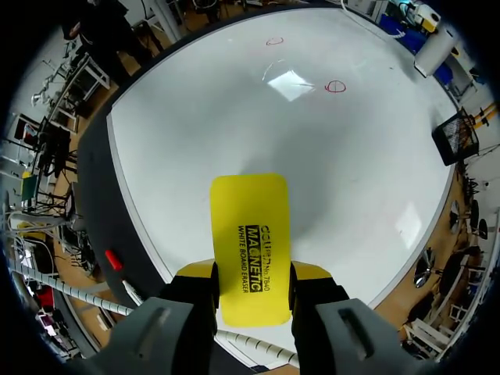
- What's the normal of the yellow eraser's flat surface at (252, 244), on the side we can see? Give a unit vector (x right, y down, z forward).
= x=0.00, y=-0.17, z=-0.98
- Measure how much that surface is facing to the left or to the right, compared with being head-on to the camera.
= Right by 1°
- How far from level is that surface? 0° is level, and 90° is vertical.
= 7°
